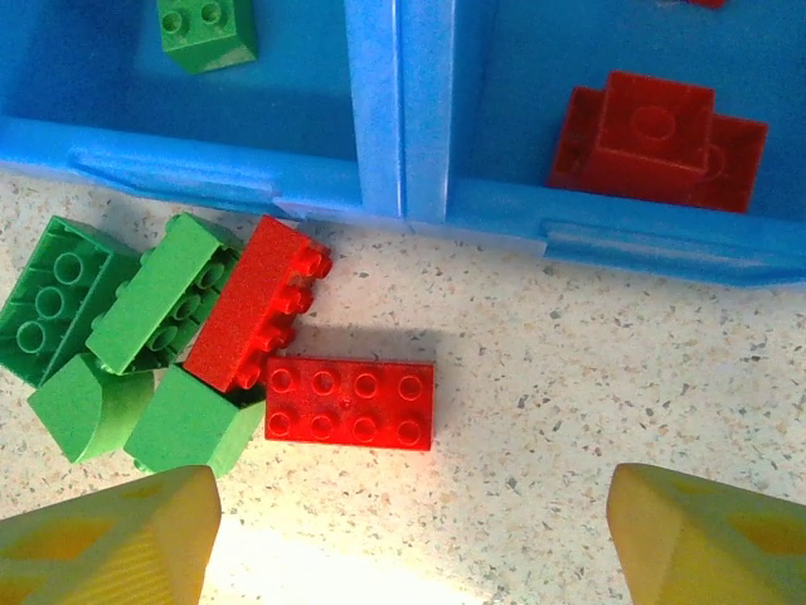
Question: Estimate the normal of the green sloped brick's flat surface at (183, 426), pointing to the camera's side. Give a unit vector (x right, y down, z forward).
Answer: [-0.13, -0.04, -0.99]

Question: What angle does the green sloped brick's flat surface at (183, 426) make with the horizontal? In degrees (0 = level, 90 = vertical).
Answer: 1°

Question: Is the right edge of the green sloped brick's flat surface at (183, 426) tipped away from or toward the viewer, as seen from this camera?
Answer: toward

